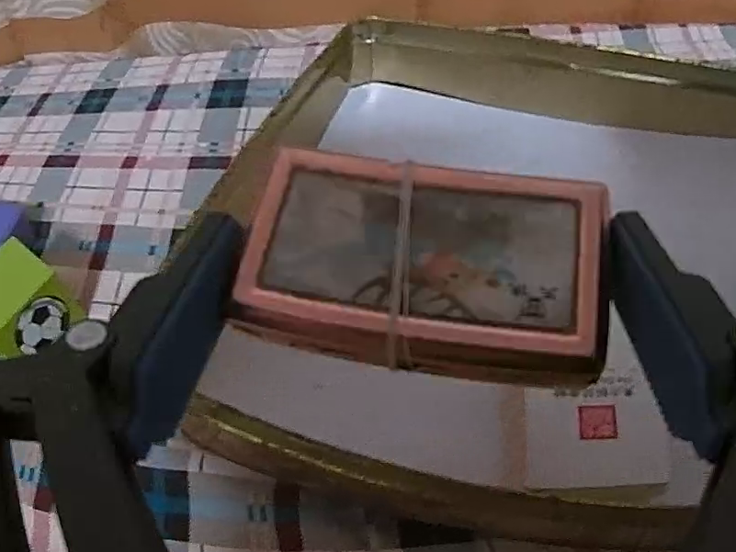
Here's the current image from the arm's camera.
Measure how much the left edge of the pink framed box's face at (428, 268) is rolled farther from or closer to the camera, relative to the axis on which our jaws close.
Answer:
1° farther
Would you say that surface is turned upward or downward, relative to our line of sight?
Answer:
up
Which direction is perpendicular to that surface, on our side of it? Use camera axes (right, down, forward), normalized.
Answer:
[-0.09, -0.34, -0.94]
